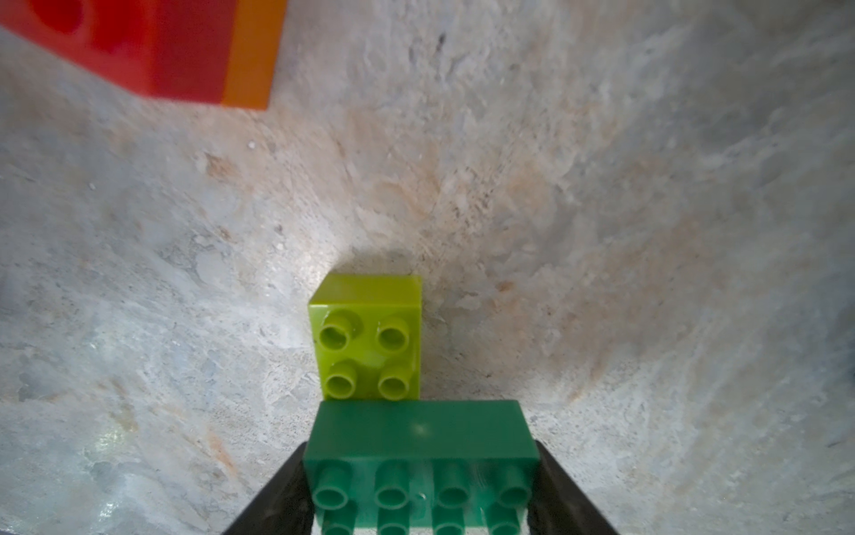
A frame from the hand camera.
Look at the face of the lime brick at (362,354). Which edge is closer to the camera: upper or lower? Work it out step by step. Normal (right, down, forward): x=0.08, y=0.32, z=-0.95
Result: upper
